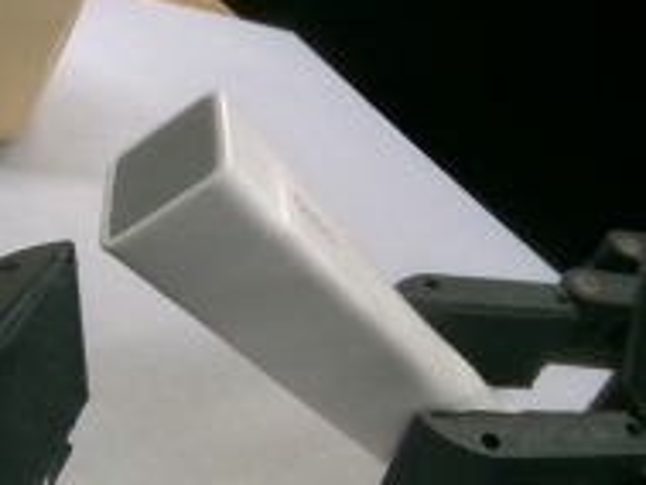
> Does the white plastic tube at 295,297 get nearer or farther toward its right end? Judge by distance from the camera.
Farther
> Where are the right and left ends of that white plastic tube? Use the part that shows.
472,448 and 124,151
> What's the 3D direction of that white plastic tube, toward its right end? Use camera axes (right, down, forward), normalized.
[0.59, 0.56, 0.58]
